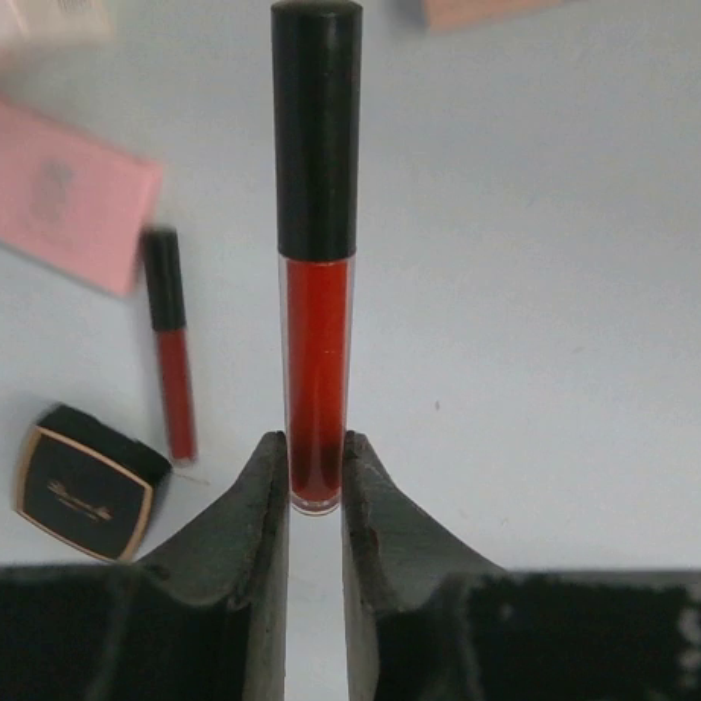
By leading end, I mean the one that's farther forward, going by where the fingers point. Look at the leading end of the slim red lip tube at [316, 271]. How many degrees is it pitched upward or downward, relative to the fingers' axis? Up by 75 degrees.
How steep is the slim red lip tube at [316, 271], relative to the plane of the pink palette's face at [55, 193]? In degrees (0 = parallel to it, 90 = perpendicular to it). 8 degrees.
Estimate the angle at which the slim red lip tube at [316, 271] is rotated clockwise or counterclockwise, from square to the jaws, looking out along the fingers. CW by 1 degree.
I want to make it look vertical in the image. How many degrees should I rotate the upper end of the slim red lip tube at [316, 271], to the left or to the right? 0 degrees.
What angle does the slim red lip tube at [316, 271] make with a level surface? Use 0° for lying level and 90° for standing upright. 8 degrees.
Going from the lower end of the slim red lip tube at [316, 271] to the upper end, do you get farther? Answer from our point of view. No.
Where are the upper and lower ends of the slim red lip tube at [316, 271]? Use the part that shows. [314, 0] and [317, 514]
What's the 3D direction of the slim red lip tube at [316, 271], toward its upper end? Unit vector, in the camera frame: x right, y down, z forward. [0.03, -0.83, -0.56]
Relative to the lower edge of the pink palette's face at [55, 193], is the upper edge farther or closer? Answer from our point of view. Closer.
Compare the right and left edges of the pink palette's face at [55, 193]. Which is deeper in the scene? Left.
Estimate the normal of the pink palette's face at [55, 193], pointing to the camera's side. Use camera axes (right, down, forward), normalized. [-0.18, 0.42, -0.89]
